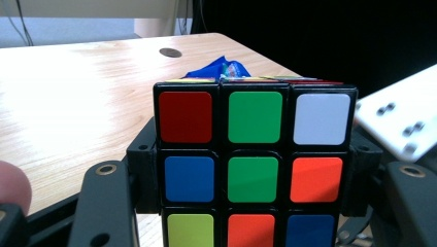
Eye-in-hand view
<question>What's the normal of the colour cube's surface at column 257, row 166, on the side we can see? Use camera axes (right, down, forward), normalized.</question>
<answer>x=-0.05, y=0.17, z=-0.98</answer>
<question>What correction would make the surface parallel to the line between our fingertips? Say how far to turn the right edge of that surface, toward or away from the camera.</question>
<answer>turn it 3 degrees away from the camera</answer>
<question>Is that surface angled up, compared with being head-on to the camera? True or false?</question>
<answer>false</answer>
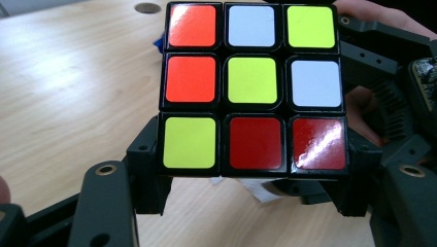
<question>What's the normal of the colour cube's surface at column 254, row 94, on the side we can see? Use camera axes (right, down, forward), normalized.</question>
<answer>x=-0.05, y=-0.16, z=-0.99</answer>
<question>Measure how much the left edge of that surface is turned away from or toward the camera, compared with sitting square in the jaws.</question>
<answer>3 degrees away</answer>
